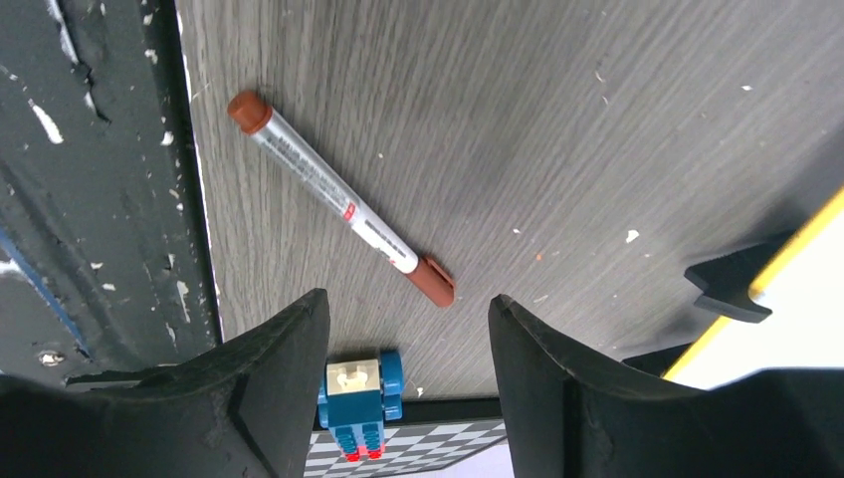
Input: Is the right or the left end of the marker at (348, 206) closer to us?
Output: left
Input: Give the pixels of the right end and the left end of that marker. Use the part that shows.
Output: (451, 302) and (233, 98)
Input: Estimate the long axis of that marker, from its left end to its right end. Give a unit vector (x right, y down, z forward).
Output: x=0.43, y=0.47, z=0.77
